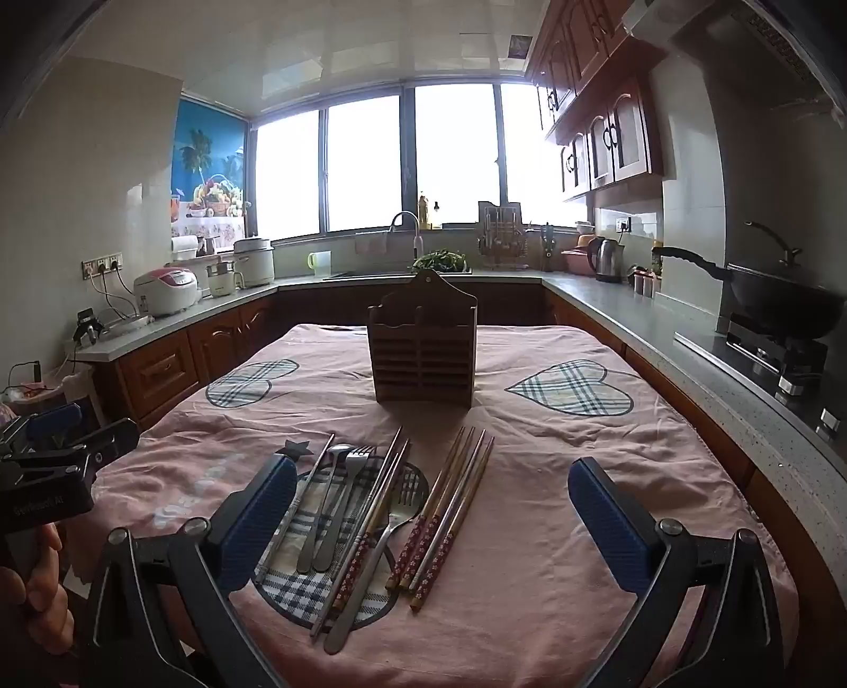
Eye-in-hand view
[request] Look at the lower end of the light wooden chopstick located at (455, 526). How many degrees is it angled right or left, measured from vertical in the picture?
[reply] 25 degrees left
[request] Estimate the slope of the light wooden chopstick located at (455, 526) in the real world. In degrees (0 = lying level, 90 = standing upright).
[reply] 0 degrees
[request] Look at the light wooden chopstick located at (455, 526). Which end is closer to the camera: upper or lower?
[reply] lower
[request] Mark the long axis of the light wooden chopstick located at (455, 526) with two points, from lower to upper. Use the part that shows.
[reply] (412, 611) and (493, 437)
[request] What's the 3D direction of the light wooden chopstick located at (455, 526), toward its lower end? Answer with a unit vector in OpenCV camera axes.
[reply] [-0.39, 0.30, -0.87]
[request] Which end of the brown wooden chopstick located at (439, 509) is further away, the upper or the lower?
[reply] upper
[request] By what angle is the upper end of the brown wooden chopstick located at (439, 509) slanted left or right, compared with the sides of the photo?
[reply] 24 degrees right
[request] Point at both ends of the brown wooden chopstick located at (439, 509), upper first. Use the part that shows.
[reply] (474, 427) and (402, 588)
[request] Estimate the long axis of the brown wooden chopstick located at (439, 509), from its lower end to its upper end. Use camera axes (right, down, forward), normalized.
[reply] [0.34, -0.31, 0.89]
